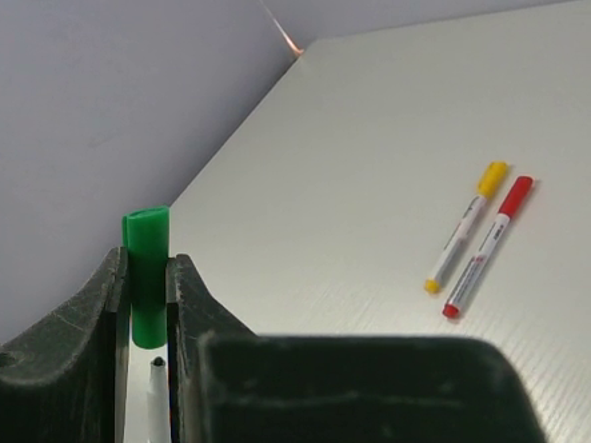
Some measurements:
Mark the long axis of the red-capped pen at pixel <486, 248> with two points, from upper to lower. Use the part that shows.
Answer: <527, 176> and <447, 317>
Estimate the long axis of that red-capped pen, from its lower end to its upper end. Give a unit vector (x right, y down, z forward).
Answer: [0.53, -0.75, 0.38]
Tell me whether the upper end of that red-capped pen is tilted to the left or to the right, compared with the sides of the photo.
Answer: To the right.
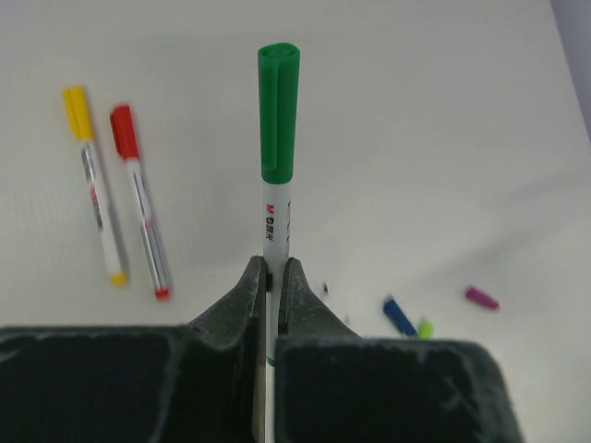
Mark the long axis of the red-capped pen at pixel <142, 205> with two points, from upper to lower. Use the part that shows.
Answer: <118, 104> and <164, 300>
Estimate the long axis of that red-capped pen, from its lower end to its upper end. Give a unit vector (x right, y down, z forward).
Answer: [-0.25, -0.97, 0.06]
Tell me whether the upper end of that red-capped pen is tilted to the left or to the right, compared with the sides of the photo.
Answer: To the left.
